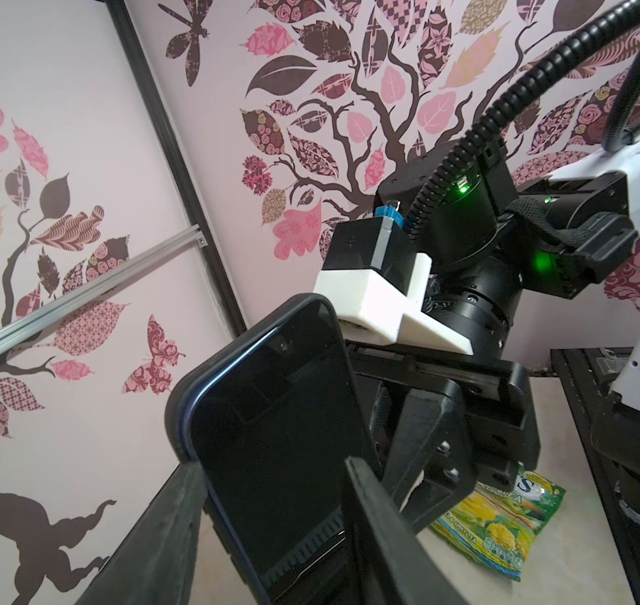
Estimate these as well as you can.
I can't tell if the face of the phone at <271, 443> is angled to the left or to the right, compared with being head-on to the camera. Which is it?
to the right

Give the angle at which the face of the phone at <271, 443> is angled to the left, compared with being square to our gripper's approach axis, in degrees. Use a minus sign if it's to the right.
-39

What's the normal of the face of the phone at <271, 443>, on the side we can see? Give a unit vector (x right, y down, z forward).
[0.71, 0.06, -0.70]

